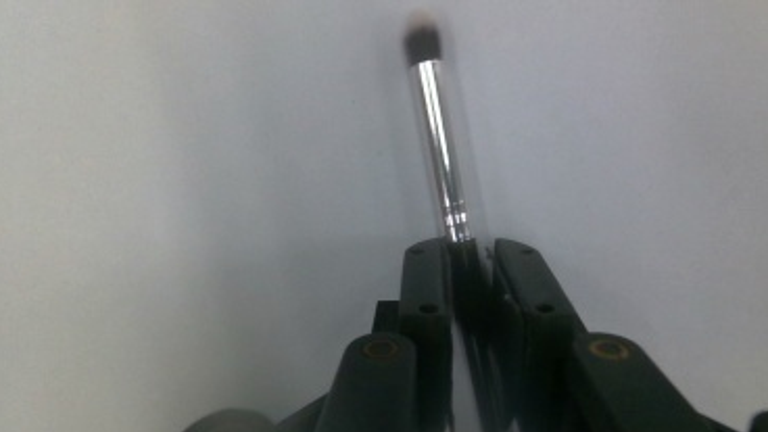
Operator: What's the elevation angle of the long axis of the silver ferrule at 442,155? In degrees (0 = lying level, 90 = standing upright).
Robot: 1°
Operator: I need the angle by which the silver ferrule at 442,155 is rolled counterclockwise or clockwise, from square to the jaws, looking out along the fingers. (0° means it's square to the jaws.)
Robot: counterclockwise by 13°
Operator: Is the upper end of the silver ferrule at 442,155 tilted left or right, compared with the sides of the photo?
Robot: left
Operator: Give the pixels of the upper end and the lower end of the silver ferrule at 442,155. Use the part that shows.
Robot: 422,62 and 460,242
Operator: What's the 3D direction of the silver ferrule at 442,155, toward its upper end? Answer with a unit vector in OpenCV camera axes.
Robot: x=-0.21, y=-0.98, z=0.03
